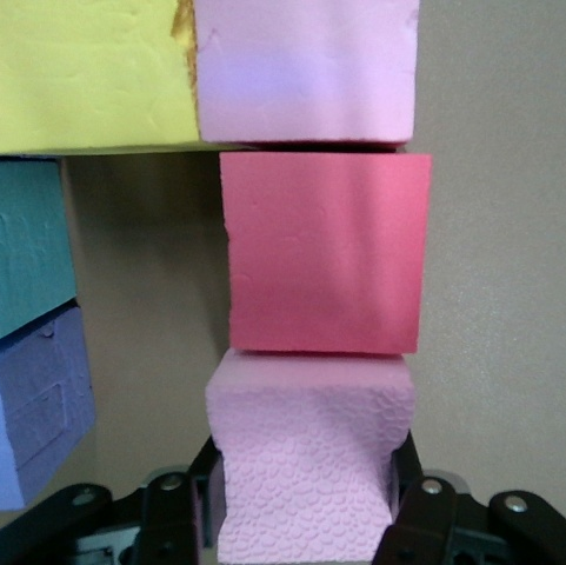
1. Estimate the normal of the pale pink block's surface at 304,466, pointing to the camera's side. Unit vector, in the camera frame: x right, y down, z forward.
x=-0.07, y=0.18, z=-0.98
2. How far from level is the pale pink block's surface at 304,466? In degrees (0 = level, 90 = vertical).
7 deg.
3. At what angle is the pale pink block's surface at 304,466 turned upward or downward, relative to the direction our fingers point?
6 deg down.
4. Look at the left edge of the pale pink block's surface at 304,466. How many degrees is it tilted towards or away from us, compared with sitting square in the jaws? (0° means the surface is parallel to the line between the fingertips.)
3 deg towards.
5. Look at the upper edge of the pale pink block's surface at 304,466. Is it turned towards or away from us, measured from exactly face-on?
Towards.
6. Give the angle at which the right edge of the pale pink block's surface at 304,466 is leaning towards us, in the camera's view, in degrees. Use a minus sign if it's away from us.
1
